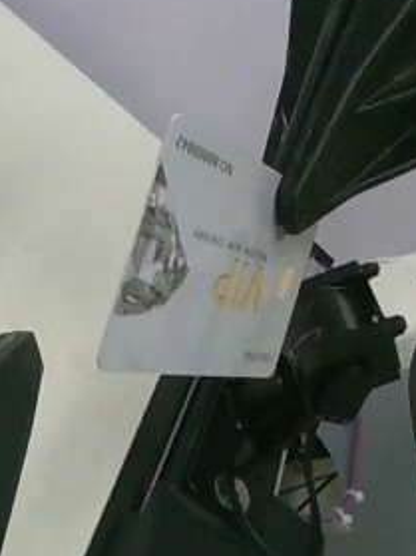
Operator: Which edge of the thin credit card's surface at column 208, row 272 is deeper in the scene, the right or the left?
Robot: the right edge
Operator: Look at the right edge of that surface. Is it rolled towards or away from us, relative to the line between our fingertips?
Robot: away
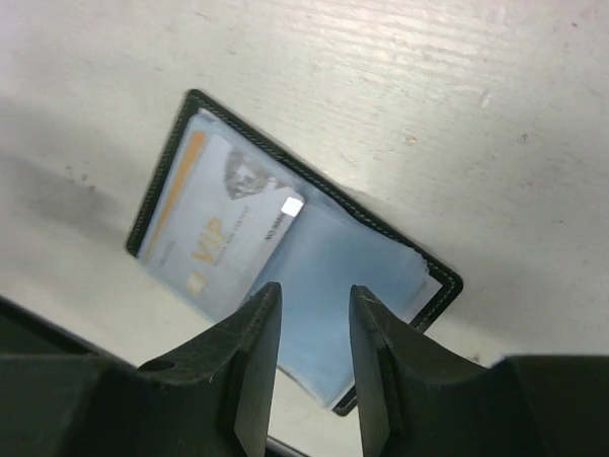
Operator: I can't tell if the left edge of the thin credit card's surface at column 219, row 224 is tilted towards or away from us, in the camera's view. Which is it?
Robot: away
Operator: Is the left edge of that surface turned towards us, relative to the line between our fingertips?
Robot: no
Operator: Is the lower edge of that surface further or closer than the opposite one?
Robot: further
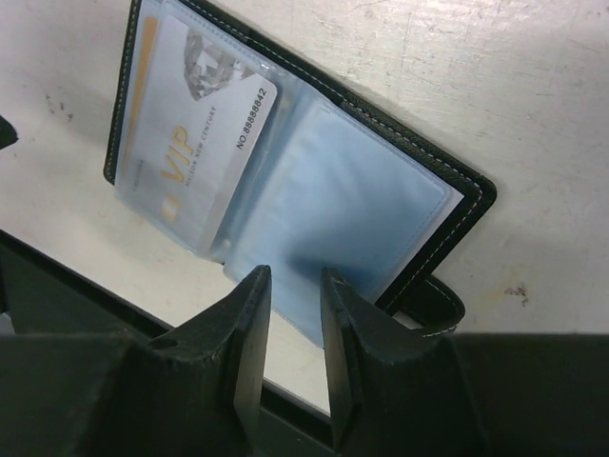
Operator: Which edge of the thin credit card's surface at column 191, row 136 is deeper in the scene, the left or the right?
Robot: the left edge
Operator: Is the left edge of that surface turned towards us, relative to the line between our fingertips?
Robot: no
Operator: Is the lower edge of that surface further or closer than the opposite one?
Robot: further
